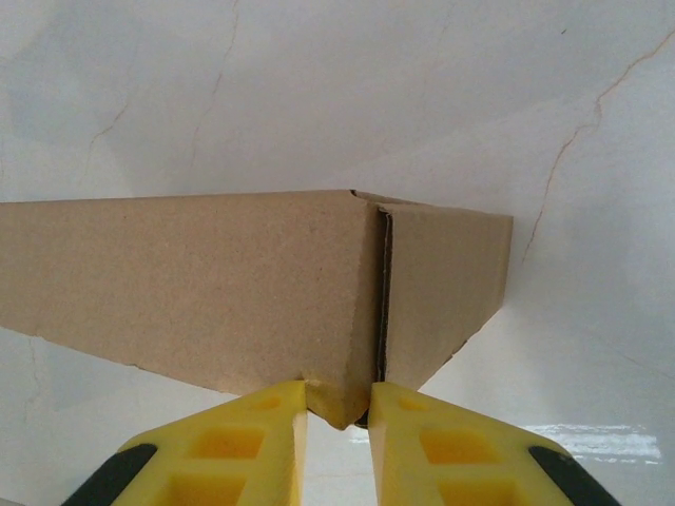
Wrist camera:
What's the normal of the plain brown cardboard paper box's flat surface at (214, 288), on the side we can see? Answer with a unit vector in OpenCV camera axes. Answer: [-0.54, -0.04, -0.84]
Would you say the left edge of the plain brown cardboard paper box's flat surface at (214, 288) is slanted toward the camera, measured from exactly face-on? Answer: No
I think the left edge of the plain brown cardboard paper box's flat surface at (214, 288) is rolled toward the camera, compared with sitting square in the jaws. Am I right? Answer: No
